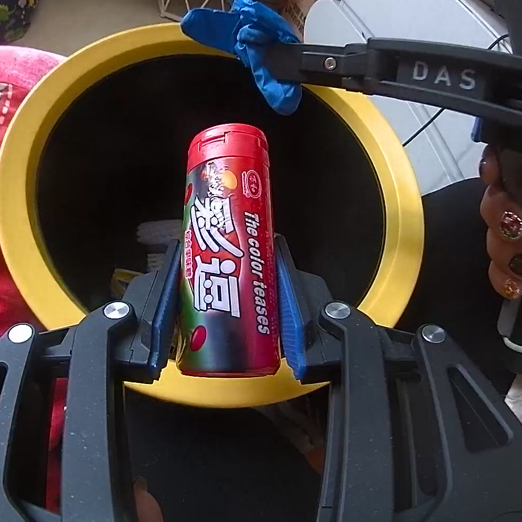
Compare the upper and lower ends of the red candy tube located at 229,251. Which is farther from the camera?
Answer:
Upper.
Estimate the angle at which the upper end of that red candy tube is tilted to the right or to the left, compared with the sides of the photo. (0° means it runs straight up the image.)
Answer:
0°.
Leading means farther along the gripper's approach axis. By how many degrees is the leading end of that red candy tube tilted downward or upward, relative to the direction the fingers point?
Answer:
Up by 45°.
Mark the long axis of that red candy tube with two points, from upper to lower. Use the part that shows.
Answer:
228,124 and 229,377
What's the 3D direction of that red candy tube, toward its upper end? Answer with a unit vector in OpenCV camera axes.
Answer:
(-0.04, -0.97, 0.24)
